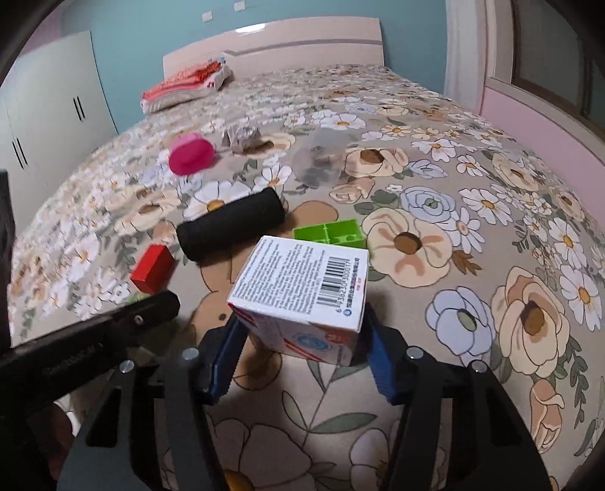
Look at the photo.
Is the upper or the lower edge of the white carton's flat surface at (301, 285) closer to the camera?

the lower edge

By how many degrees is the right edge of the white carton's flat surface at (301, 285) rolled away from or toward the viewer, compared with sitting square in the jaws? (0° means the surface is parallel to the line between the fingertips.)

2° toward the viewer

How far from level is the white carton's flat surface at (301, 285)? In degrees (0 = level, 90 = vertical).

6°

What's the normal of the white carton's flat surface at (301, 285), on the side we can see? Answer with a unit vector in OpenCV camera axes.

[-0.04, -0.74, -0.67]

